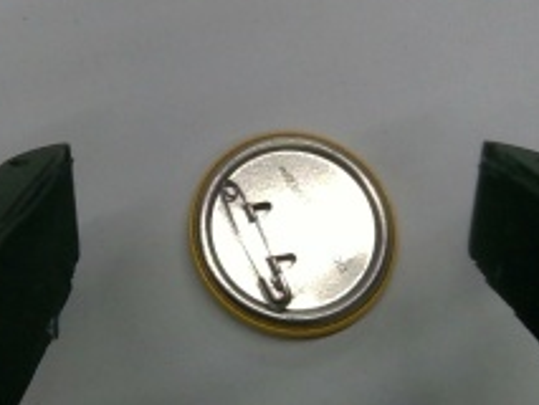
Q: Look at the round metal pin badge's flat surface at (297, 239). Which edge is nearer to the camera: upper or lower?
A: Lower.
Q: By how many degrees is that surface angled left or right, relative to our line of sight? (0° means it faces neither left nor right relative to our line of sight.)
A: 10° right.
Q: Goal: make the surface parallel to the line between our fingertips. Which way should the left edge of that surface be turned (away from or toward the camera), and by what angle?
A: Turn it 2° away from the camera.
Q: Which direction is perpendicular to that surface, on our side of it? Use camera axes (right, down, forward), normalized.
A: [0.12, -0.30, -0.94]
